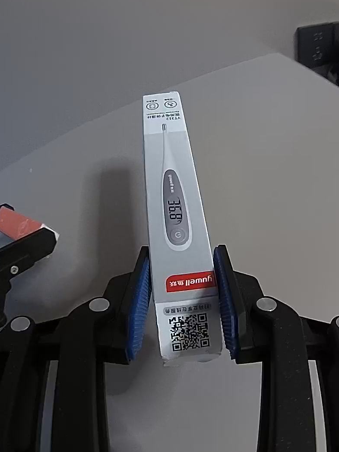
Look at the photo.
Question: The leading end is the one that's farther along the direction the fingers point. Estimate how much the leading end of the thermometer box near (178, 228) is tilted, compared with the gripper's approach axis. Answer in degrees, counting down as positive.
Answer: -42

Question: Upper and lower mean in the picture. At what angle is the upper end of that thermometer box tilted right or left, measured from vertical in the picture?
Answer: left by 7 degrees

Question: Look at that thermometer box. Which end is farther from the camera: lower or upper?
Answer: upper

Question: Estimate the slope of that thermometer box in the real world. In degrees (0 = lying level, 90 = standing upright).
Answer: 6 degrees

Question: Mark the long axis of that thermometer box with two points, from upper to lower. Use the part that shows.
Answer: (162, 93) and (195, 362)

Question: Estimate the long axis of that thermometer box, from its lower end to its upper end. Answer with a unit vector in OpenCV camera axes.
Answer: (-0.09, -0.90, 0.44)

